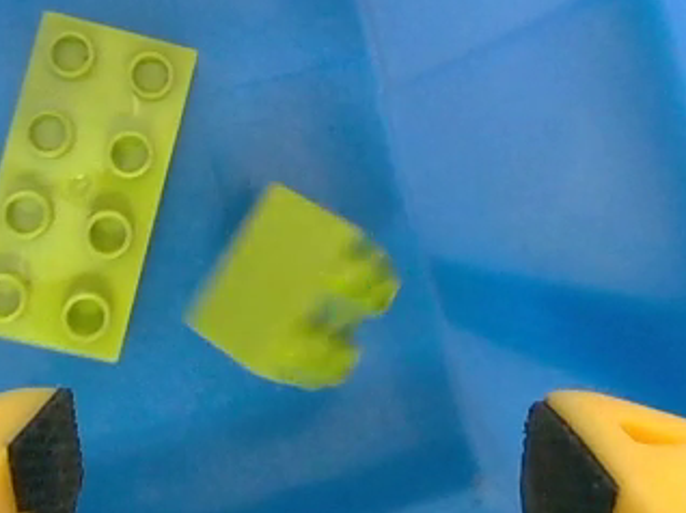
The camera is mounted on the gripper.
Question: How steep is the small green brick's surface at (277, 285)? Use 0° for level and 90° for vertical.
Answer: 31 deg

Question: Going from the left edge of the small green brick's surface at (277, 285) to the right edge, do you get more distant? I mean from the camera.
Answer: no

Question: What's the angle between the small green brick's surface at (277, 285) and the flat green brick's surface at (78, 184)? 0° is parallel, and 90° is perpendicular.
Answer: 33 deg

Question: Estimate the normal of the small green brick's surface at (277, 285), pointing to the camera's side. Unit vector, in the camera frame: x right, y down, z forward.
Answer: (-0.31, 0.03, -0.95)

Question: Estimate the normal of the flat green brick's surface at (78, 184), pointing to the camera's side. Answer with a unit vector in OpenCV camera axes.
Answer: (0.25, 0.13, -0.96)

